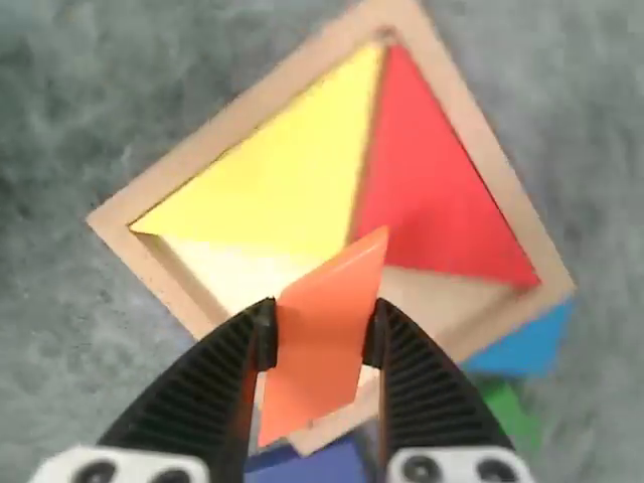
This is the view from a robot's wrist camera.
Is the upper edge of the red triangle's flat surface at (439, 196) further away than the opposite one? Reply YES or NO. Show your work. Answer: Normal (right, down, forward): [0.07, 0.29, -0.95]
Result: NO
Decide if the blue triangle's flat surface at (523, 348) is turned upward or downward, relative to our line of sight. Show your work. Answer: Normal (right, down, forward): [0.04, 0.27, -0.96]
Result: down
